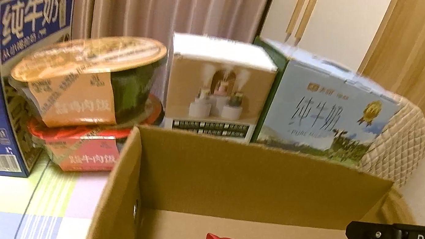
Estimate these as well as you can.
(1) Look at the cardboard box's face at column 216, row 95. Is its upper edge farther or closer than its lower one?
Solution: closer
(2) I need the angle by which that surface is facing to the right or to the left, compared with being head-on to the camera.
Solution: 11 deg right
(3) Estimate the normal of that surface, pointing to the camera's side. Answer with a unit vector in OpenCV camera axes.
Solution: (0.16, 0.54, -0.82)
